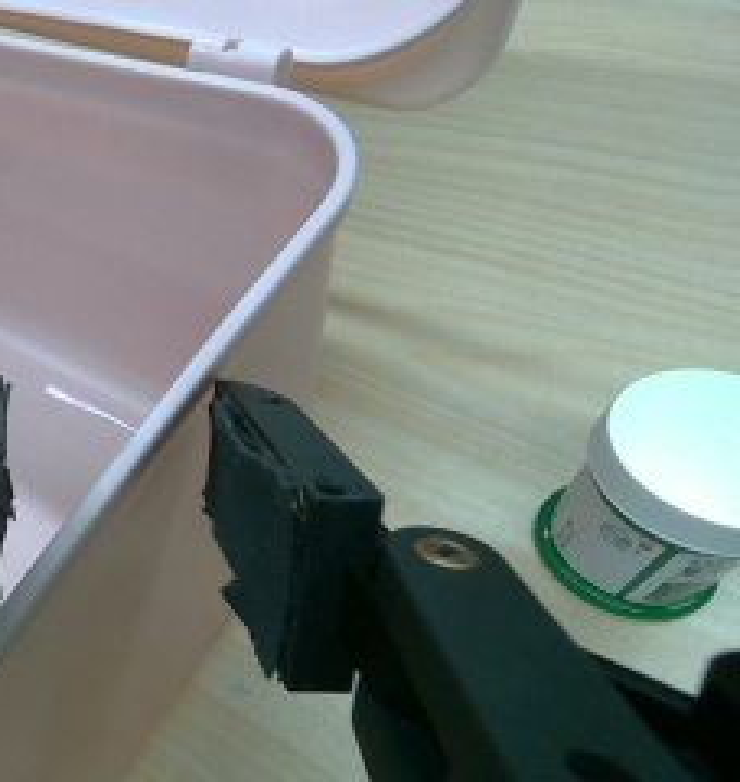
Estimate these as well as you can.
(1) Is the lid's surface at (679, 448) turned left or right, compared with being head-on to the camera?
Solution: Right
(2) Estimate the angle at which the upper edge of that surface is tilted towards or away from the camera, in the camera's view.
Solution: 34° away from the camera
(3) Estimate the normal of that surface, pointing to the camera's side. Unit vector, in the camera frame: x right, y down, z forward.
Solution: (0.13, -0.57, -0.81)
